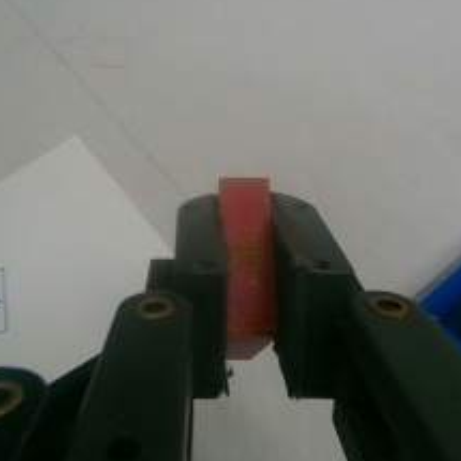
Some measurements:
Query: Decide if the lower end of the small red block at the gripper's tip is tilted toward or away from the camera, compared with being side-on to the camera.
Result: Toward.
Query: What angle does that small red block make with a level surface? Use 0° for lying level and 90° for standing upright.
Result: 3°.
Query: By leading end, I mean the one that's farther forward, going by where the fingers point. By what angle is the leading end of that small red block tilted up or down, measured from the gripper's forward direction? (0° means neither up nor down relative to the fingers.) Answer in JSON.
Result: {"direction": "up", "degrees": 44}
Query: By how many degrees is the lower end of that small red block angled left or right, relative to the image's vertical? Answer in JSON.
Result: {"direction": "right", "degrees": 4}
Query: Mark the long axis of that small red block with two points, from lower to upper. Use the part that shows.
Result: x=255, y=339 and x=244, y=177
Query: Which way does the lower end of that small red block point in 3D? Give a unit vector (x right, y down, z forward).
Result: x=0.04, y=0.89, z=-0.44
